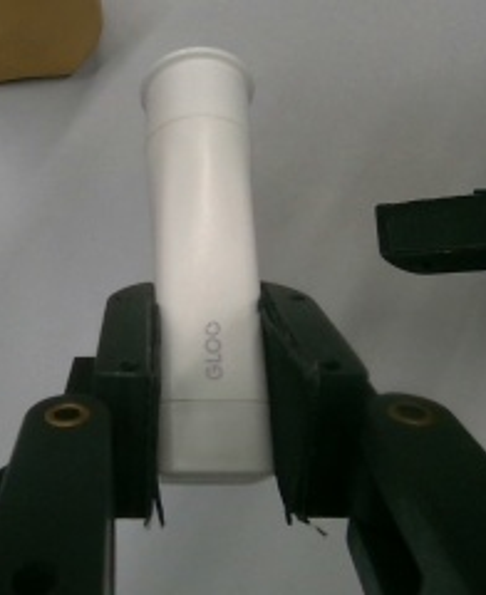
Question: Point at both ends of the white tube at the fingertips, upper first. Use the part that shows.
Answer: (x=195, y=47) and (x=218, y=482)

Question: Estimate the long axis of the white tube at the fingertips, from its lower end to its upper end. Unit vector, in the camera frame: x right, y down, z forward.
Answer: x=-0.07, y=-0.95, z=0.30

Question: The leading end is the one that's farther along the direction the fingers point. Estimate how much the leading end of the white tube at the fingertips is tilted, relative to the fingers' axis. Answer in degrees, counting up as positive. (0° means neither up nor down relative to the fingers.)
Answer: 55

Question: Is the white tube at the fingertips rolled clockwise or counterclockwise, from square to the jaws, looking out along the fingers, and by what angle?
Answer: counterclockwise by 1°

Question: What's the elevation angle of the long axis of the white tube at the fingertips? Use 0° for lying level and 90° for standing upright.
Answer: 2°

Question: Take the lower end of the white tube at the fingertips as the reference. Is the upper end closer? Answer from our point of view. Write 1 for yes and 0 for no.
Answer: 0

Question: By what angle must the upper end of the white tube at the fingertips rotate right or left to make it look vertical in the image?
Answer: turn it right by 3°

